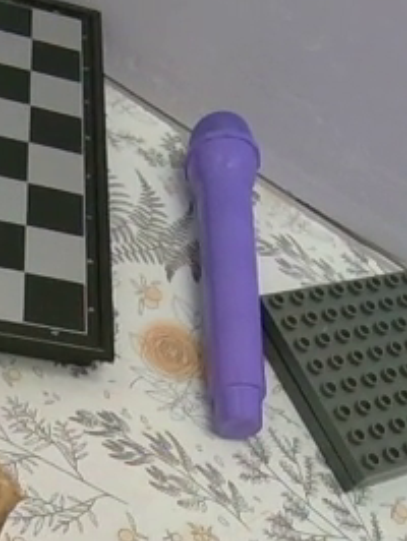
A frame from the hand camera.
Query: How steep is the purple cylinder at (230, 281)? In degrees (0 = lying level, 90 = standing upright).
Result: 2 deg
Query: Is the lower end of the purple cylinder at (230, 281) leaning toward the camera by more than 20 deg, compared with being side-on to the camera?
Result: Yes
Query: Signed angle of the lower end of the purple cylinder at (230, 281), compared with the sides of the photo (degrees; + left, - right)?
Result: -3
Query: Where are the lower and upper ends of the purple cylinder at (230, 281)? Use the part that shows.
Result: (238, 438) and (220, 112)
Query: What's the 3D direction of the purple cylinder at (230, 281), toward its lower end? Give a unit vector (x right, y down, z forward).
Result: [0.05, 0.77, -0.64]
